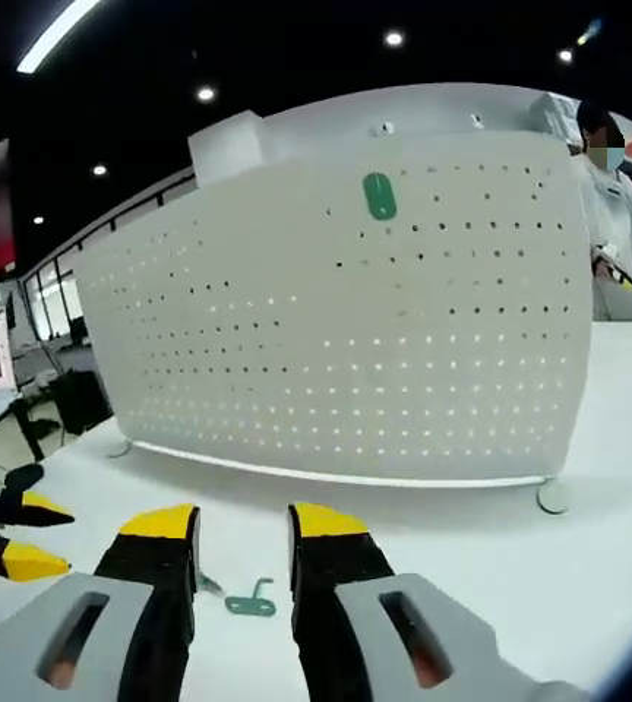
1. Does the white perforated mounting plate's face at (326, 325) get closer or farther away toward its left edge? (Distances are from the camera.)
farther away
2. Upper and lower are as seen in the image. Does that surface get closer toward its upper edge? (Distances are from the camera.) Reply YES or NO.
YES
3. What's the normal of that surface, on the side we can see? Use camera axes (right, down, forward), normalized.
x=-0.29, y=0.31, z=-0.91
